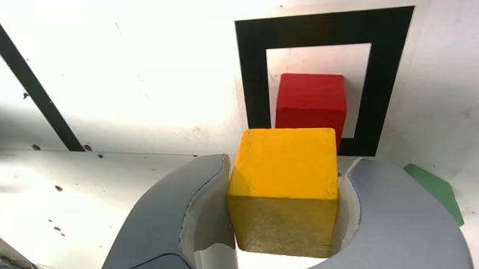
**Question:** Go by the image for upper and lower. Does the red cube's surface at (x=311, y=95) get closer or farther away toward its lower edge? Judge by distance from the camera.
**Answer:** closer

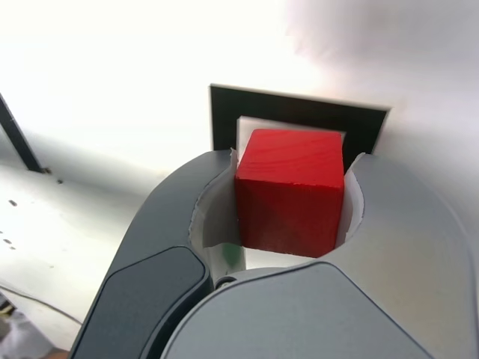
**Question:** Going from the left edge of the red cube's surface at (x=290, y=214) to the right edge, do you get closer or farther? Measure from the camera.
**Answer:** closer

